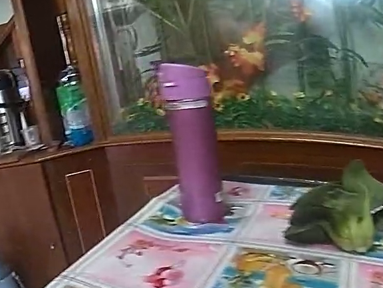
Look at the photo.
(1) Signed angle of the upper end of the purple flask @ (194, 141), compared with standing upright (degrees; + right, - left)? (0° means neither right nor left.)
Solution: -1
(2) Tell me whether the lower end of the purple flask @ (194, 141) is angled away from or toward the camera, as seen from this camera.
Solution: Away from the camera
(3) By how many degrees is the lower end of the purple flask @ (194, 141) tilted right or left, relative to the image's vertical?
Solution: 7 degrees right
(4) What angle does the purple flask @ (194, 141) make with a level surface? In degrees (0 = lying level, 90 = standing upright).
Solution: 89 degrees
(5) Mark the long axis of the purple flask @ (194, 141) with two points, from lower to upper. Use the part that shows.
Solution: (203, 223) and (182, 60)
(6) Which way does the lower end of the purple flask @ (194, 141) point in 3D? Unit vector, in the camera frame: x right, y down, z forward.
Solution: (0.10, 0.98, 0.18)
